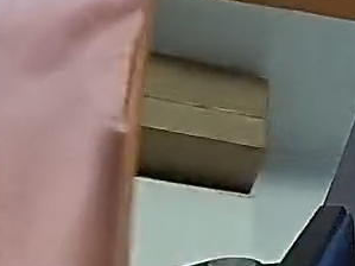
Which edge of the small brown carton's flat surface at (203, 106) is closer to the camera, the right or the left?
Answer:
Left.
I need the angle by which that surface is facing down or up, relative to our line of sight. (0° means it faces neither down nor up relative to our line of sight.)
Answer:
39° up.
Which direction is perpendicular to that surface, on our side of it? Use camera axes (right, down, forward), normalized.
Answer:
[0.21, -0.59, -0.78]
